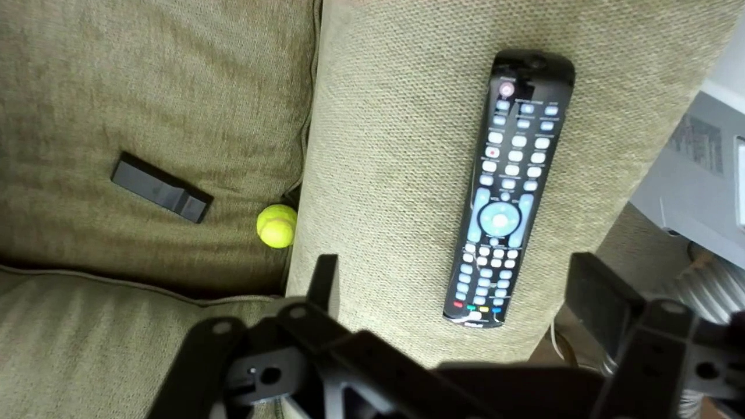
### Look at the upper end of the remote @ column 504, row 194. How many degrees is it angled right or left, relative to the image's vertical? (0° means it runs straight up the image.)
14° right.

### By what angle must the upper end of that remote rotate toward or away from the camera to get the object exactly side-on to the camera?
Turn it 25° away from the camera.

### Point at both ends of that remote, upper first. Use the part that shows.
column 541, row 51 and column 470, row 327

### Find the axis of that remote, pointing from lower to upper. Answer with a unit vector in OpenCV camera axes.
(0.09, -0.88, -0.47)

